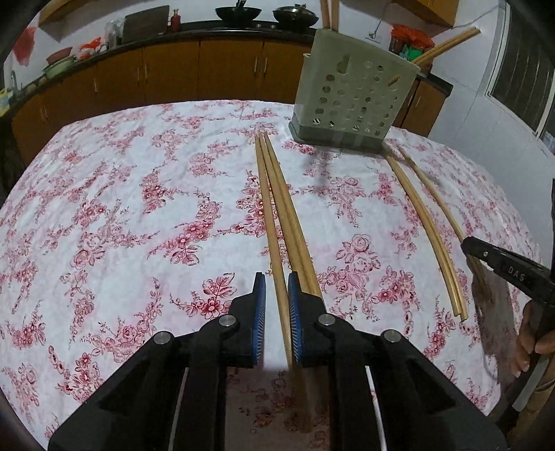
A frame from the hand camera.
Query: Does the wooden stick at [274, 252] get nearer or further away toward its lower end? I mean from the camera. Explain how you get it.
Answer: Ends: lower [293, 368]; upper [256, 135]
Axis, upper to lower (right, down, forward): [0.14, 0.79, -0.60]
Result: Nearer
